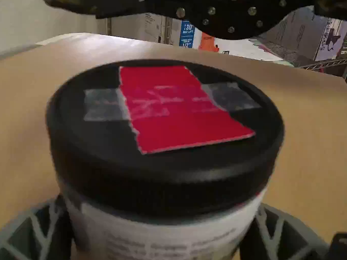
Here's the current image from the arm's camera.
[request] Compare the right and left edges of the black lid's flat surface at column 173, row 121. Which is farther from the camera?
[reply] The right edge.
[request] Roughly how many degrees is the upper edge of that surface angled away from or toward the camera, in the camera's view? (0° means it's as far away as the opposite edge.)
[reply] 53 degrees away from the camera.
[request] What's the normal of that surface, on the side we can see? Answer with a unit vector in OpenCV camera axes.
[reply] x=0.12, y=-0.77, z=-0.62
